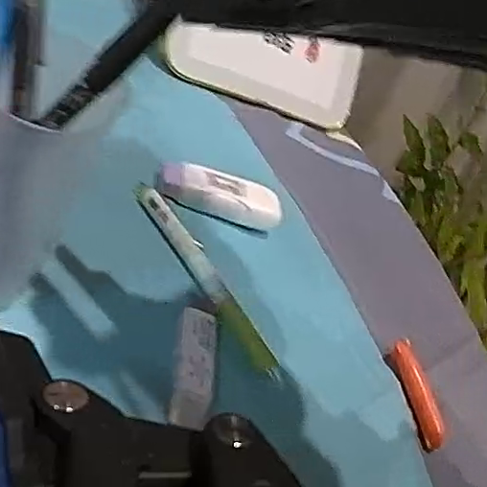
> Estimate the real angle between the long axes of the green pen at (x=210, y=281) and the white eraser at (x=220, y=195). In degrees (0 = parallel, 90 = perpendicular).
50°
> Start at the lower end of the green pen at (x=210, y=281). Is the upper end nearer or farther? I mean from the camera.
farther
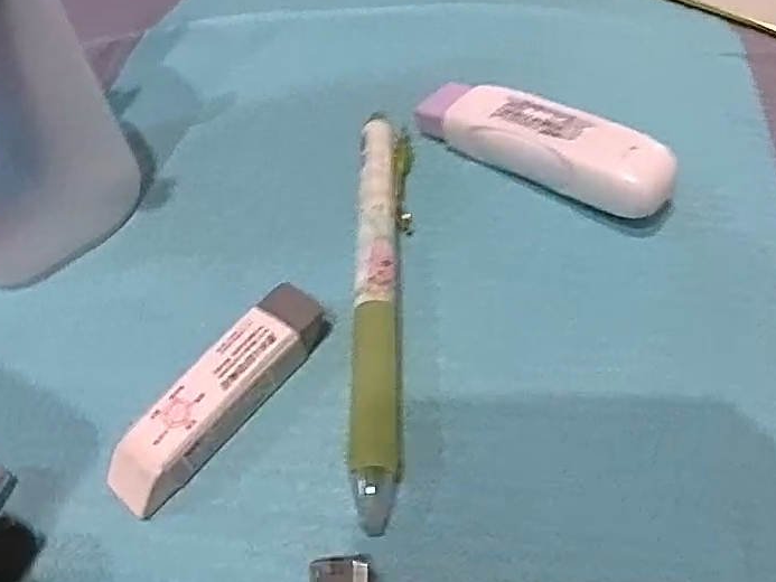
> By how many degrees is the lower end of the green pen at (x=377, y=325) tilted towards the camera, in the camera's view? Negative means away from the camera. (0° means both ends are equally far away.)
40
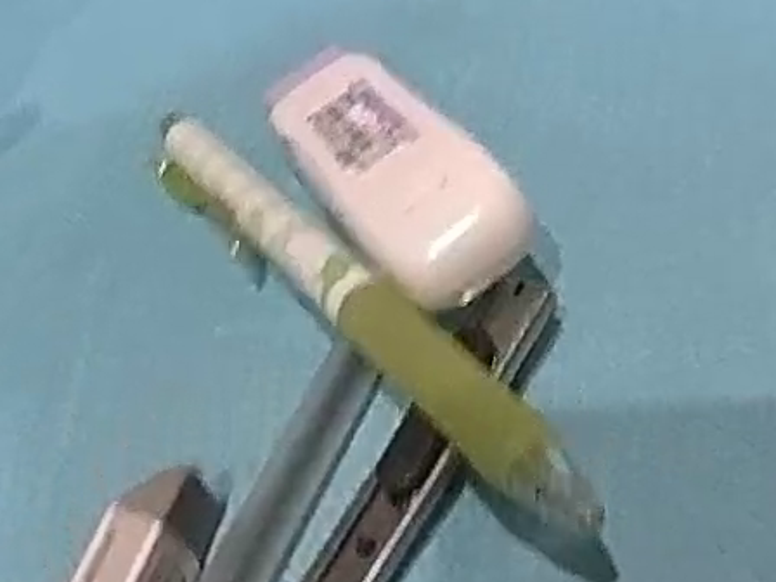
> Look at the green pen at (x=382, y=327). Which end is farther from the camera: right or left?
left
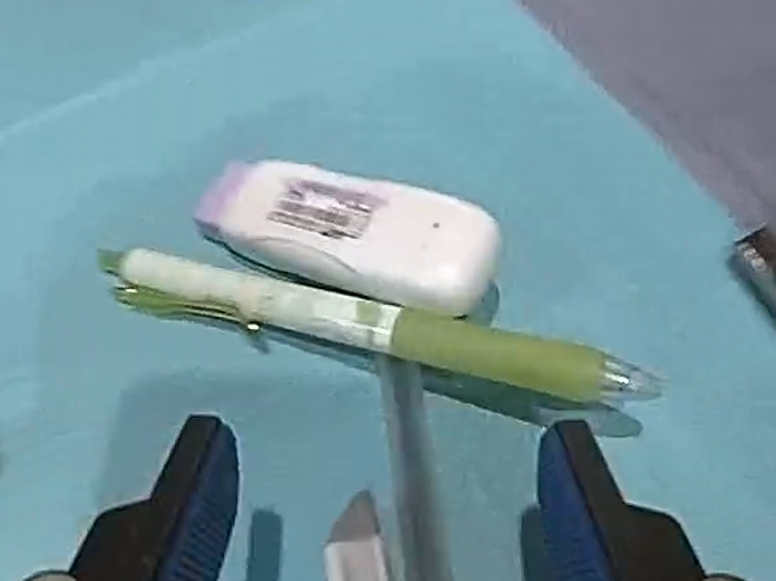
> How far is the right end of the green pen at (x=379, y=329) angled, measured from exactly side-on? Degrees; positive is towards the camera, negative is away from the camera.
27
